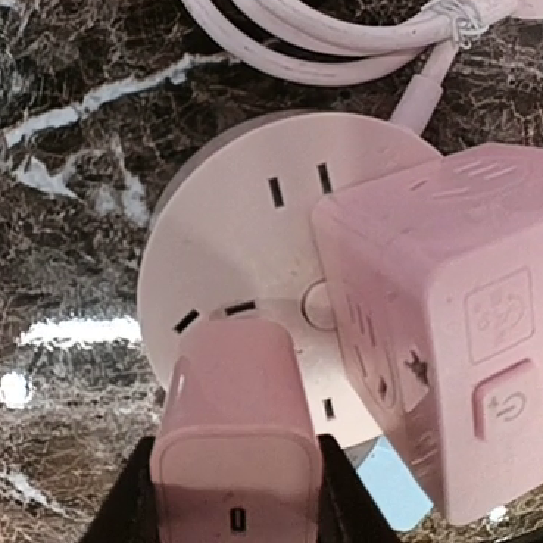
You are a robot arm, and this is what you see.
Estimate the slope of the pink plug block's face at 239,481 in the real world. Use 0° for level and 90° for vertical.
9°.
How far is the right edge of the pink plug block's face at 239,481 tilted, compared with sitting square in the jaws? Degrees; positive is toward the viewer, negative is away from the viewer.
3
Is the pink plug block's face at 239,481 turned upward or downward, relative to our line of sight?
Downward.
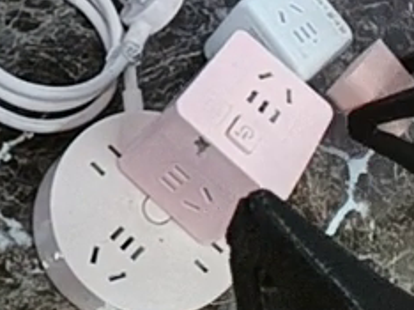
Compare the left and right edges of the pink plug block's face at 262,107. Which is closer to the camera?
The left edge.
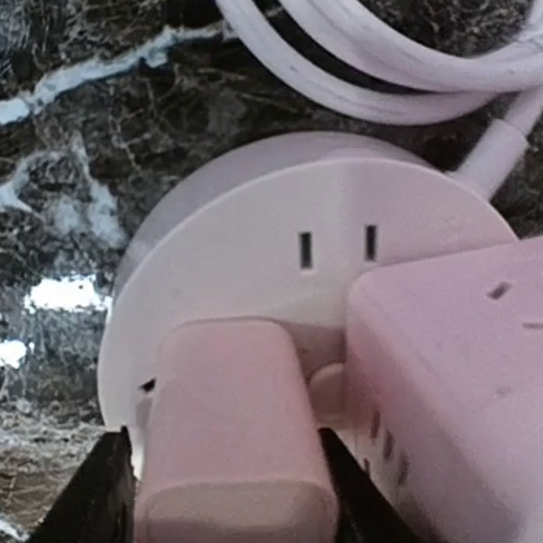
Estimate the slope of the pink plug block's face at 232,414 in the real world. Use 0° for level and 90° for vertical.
90°.
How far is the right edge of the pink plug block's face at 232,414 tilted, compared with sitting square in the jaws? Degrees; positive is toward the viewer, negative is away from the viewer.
1
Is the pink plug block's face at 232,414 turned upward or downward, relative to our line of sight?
Upward.
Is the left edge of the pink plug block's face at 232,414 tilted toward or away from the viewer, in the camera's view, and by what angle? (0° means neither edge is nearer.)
3° away from the viewer.
